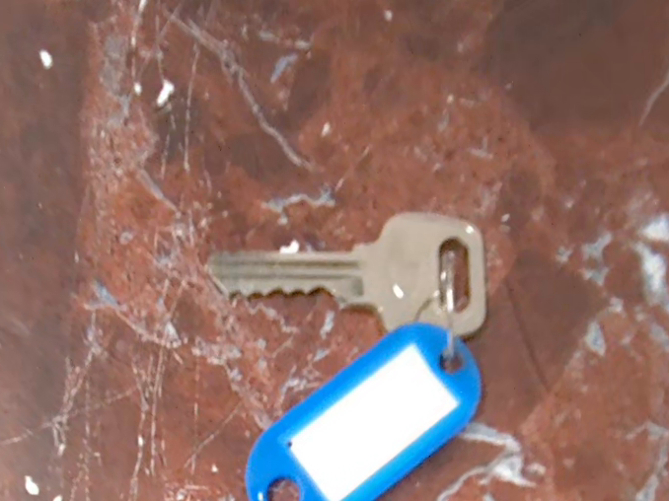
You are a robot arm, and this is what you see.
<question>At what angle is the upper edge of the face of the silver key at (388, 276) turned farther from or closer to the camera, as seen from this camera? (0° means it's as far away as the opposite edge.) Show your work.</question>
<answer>Normal (right, down, forward): [0.13, -0.57, -0.81]
Result: 34 degrees farther.</answer>
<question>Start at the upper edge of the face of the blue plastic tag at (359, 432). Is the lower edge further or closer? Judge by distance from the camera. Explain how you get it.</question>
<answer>Normal (right, down, forward): [0.12, -0.52, -0.85]
Result: Closer.</answer>
